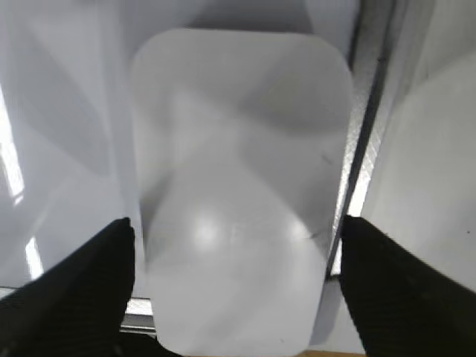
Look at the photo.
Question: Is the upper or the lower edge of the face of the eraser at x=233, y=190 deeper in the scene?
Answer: lower

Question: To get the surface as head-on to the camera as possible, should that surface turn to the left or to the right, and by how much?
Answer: turn it right by 1°

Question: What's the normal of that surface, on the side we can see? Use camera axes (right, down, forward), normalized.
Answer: x=-0.01, y=0.52, z=-0.85

